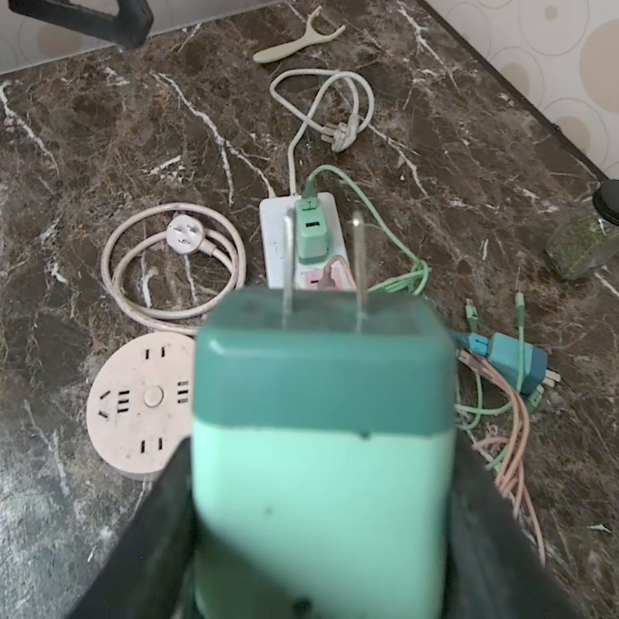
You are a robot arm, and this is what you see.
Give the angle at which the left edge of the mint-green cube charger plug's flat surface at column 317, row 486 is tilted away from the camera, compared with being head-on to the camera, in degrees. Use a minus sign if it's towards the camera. 4
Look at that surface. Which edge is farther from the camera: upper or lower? The lower edge.
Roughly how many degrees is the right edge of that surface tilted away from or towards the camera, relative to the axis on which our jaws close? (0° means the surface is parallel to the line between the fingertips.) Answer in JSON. {"direction": "towards", "degrees": 4}
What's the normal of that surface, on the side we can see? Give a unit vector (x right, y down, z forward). [-0.07, 0.34, -0.94]
